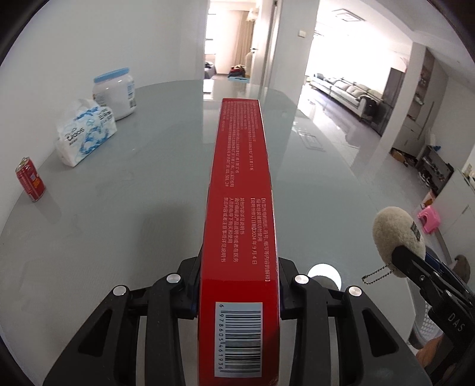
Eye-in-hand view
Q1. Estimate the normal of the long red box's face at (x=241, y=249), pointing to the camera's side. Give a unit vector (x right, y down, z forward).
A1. (-0.03, -0.57, -0.82)

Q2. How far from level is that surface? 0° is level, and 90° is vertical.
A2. 12°

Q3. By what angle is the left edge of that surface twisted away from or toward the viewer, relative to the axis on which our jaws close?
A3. 2° away from the viewer

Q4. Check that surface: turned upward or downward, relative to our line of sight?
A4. Upward

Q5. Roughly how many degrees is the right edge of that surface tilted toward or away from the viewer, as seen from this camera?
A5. 0°

